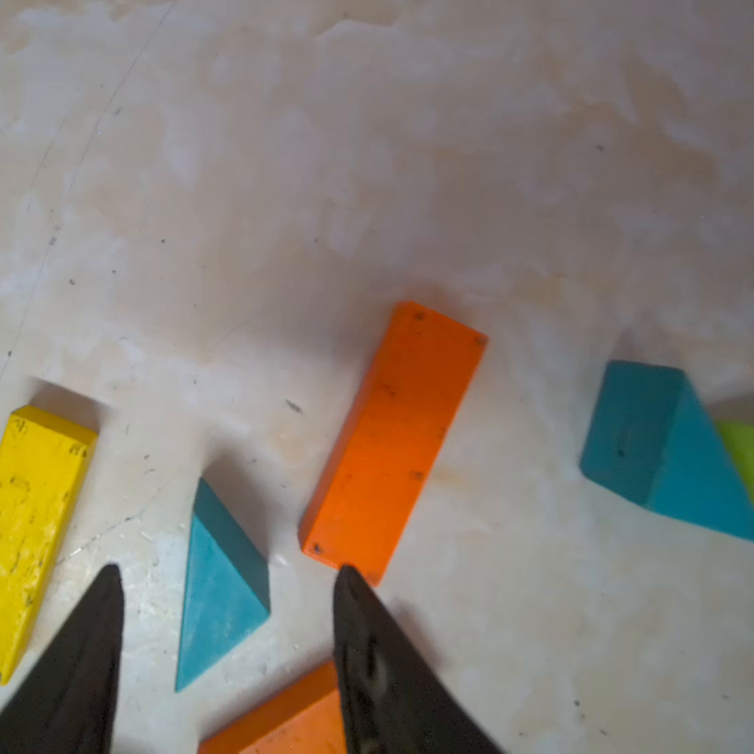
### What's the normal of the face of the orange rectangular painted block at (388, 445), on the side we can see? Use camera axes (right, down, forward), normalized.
x=0.31, y=0.12, z=-0.94

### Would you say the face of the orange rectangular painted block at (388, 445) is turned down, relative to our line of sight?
Yes

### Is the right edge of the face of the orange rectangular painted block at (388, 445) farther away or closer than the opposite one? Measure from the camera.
Farther away

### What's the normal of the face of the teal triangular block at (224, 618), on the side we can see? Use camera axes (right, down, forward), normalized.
x=0.41, y=0.17, z=-0.90

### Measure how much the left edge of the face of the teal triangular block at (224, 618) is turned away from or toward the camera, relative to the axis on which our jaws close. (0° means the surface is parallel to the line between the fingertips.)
Toward the camera by 5 degrees

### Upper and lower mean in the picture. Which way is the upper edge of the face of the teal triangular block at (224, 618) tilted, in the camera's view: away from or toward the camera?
Toward the camera

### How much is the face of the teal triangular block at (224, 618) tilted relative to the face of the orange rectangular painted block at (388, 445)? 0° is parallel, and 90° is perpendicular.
7 degrees

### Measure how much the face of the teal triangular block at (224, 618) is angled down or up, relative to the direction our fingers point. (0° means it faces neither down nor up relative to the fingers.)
Up by 21 degrees

